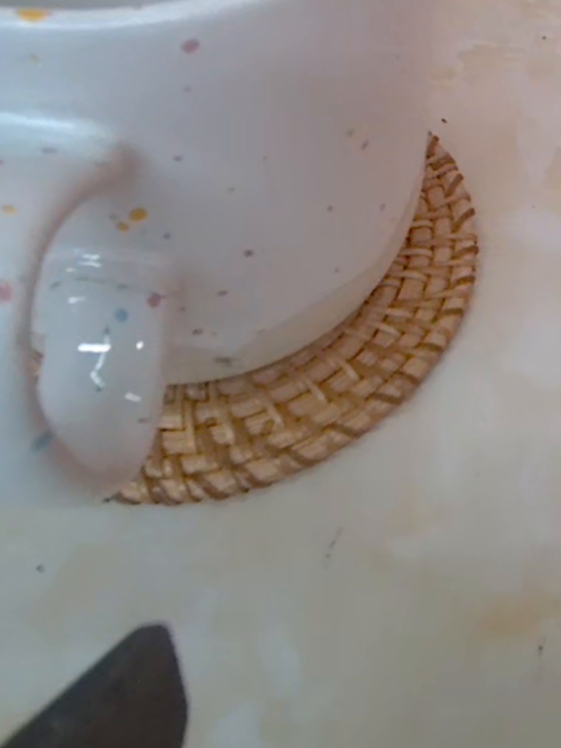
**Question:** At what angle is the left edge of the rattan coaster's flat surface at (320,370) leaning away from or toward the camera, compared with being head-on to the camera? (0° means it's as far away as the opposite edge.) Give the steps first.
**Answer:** Normal (right, down, forward): (-0.10, -0.50, -0.86)
Result: 4 degrees away

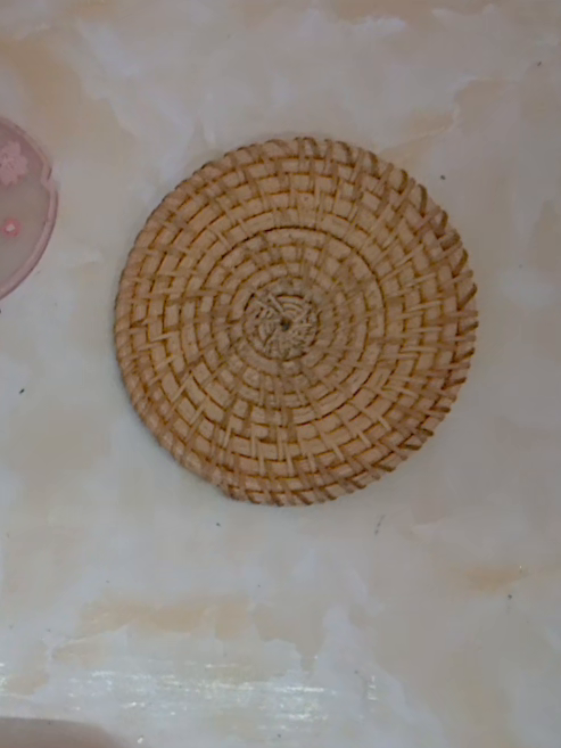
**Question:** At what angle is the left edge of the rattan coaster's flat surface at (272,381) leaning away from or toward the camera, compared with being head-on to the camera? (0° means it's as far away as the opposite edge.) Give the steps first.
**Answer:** Normal (right, down, forward): (0.27, -0.30, -0.91)
Result: 16 degrees toward

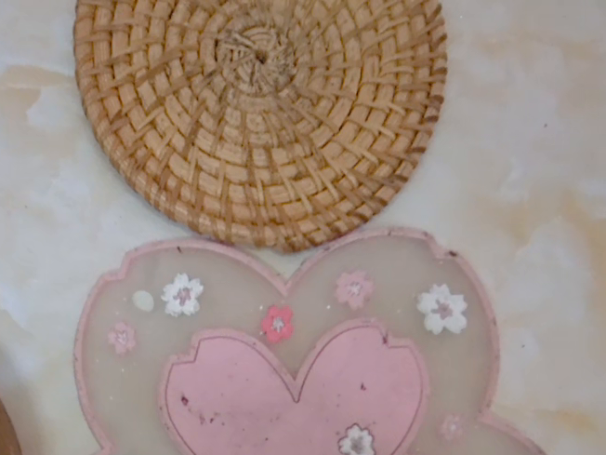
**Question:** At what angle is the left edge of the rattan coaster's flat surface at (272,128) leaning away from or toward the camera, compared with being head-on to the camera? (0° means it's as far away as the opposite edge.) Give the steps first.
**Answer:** Normal (right, down, forward): (0.24, -0.47, -0.85)
Result: 13 degrees toward

